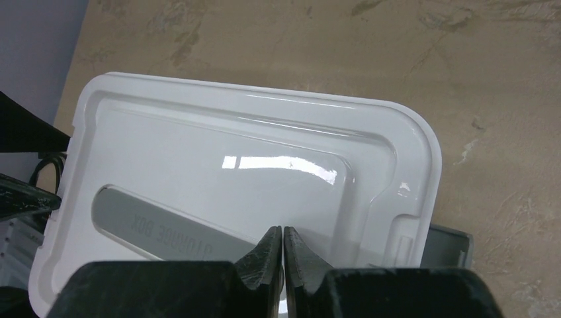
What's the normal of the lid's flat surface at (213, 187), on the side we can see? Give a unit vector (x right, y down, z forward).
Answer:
x=-0.40, y=-0.18, z=-0.90
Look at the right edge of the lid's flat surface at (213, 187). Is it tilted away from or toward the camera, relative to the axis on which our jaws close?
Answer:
Toward.
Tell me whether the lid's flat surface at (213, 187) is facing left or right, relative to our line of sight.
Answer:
Left.
